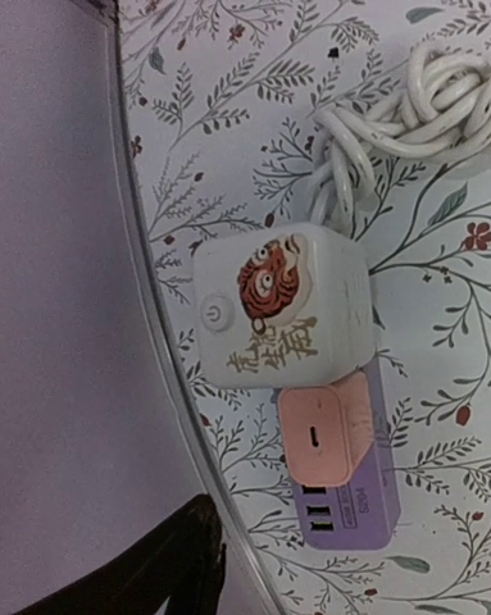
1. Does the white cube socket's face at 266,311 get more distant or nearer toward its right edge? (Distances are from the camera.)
nearer
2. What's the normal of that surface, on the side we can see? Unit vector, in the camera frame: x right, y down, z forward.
(-0.49, 0.01, -0.87)
